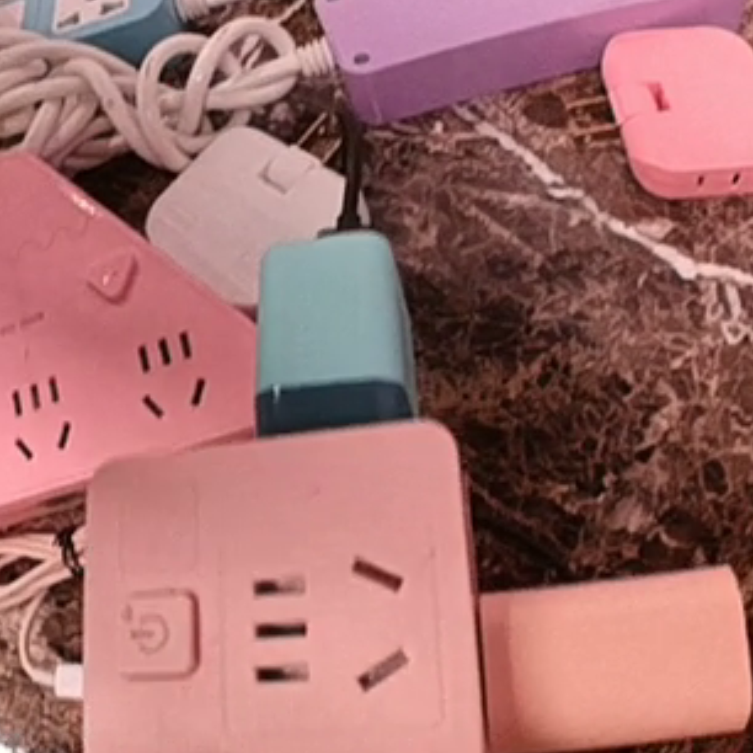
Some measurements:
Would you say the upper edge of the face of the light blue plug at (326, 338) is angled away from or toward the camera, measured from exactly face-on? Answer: Away
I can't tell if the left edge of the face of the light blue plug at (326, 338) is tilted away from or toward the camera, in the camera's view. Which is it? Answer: Away
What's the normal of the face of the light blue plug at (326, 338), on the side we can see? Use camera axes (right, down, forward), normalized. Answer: x=-0.12, y=-0.45, z=-0.88
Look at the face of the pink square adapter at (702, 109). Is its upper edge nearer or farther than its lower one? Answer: Farther
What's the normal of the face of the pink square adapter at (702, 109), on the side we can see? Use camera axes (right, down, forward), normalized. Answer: x=-0.18, y=-0.38, z=-0.91
